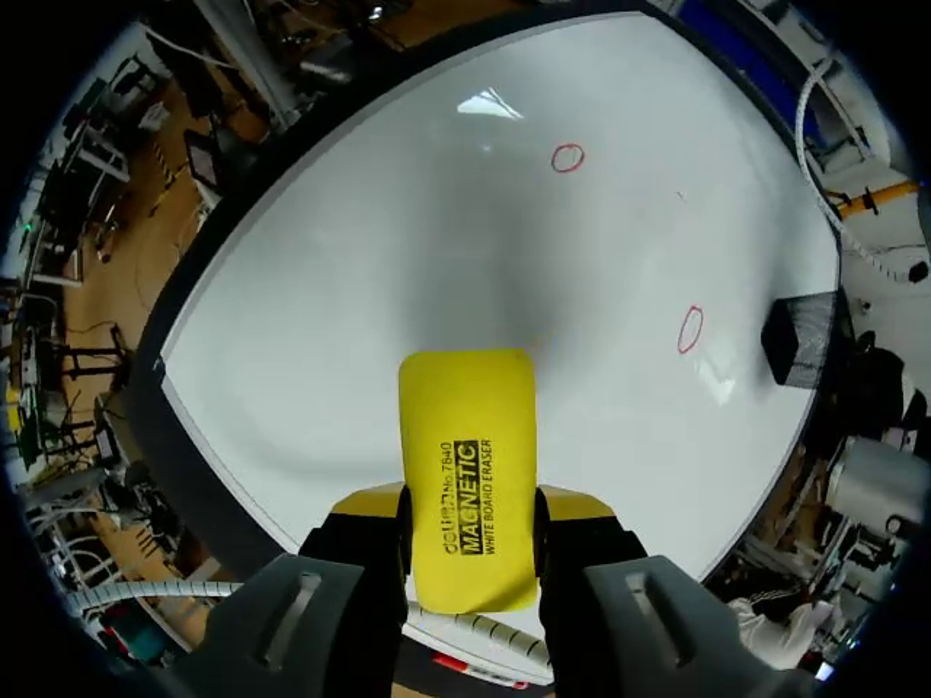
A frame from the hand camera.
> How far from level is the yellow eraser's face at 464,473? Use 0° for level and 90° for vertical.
12°
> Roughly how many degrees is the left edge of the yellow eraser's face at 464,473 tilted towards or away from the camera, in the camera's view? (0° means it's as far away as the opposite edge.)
away from the camera by 2°
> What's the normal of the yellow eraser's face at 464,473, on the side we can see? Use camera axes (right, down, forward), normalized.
(-0.03, -0.21, -0.98)
